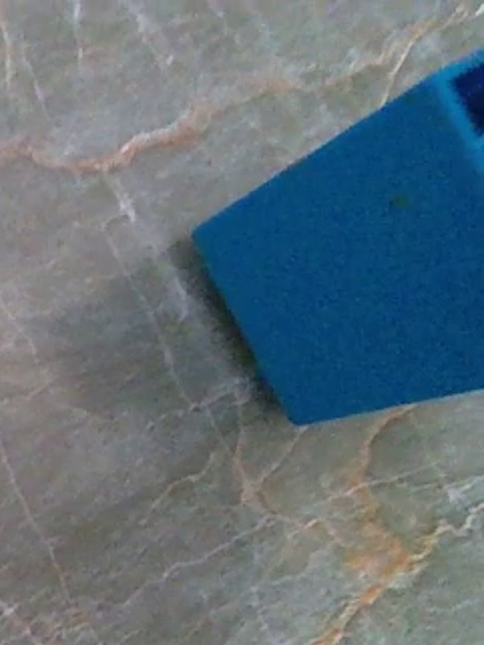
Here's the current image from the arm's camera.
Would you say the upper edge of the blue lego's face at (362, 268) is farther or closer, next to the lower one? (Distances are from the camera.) closer
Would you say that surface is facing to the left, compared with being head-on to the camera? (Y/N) Y
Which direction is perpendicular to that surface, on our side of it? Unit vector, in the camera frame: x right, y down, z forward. x=-0.67, y=0.40, z=-0.62
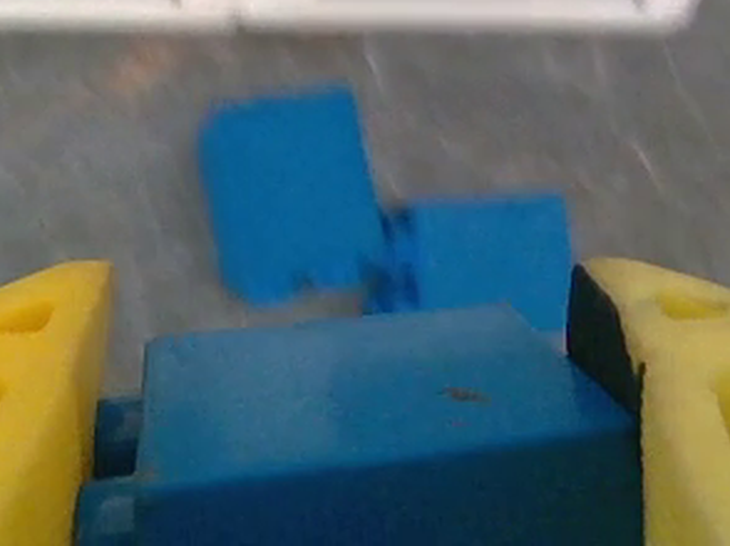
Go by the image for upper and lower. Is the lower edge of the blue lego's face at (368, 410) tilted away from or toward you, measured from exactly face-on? toward me
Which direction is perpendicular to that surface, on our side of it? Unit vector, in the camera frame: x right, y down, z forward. x=-0.04, y=-0.93, z=-0.37
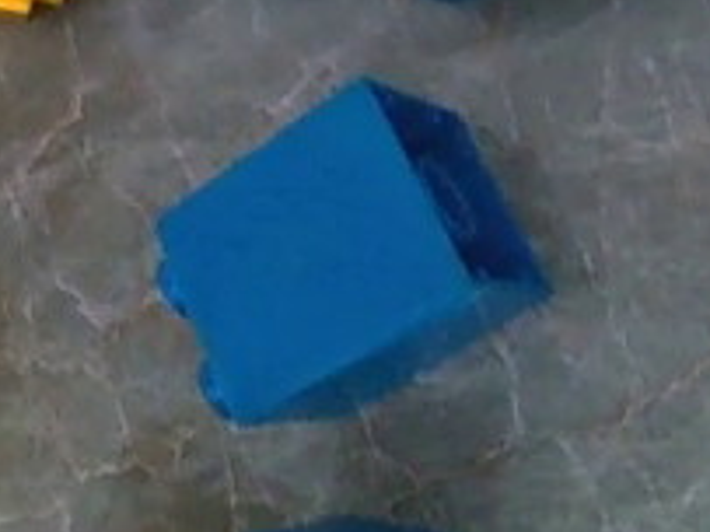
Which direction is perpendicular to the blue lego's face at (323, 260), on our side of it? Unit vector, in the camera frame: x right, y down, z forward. x=-0.44, y=-0.06, z=-0.89
